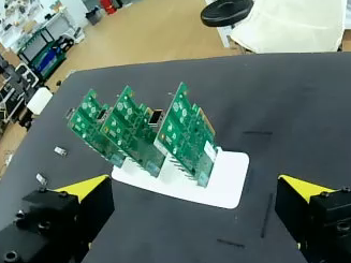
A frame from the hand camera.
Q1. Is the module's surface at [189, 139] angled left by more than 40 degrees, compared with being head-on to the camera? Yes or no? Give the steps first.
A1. Normal (right, down, forward): (0.82, 0.08, -0.57)
Result: No.

